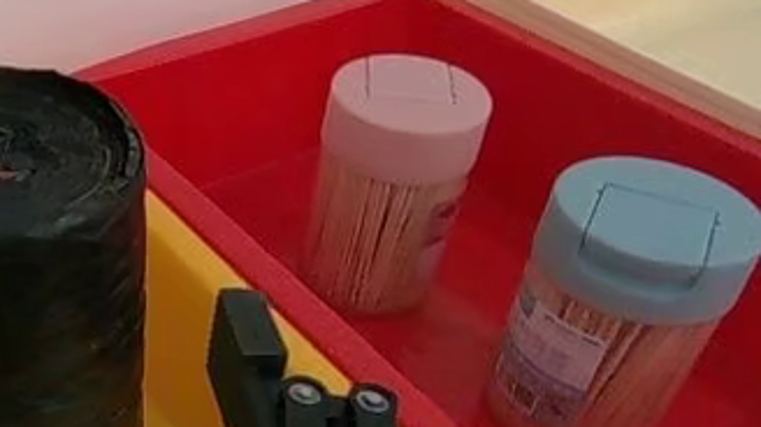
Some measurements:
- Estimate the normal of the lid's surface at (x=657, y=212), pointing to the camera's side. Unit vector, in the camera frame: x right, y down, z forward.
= (0.08, -0.74, -0.67)
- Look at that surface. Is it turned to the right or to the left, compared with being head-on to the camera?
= Right.
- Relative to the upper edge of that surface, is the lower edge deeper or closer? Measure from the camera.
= Closer.
